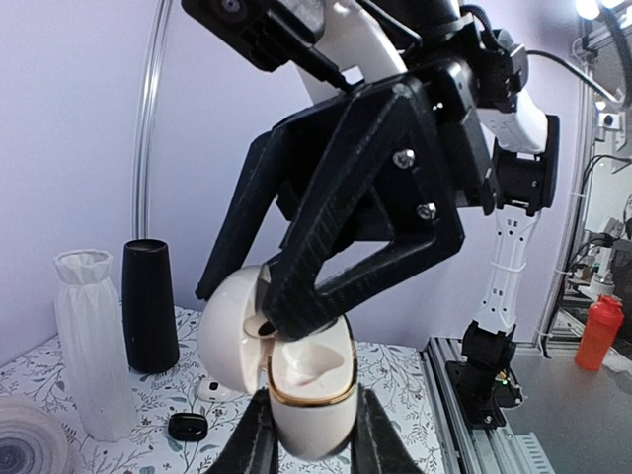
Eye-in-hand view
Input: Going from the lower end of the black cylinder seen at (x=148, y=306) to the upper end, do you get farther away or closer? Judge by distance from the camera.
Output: Closer
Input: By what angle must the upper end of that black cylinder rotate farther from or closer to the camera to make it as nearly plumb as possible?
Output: Turn it 4 degrees closer to the camera
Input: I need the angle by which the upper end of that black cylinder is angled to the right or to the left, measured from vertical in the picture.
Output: 4 degrees left
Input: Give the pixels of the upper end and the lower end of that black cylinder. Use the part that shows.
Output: (x=145, y=239) and (x=155, y=373)
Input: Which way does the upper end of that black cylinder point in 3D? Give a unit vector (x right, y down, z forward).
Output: (0.07, -0.99, -0.16)
